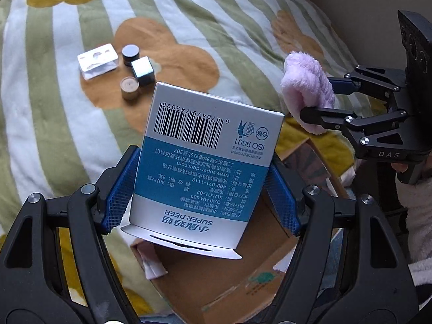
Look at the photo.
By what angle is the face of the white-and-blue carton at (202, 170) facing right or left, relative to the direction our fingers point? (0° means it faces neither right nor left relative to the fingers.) Left by 4 degrees
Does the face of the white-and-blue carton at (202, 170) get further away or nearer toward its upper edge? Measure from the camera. Nearer
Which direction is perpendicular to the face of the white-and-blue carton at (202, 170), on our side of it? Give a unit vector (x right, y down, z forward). (0.02, 0.27, -0.96)
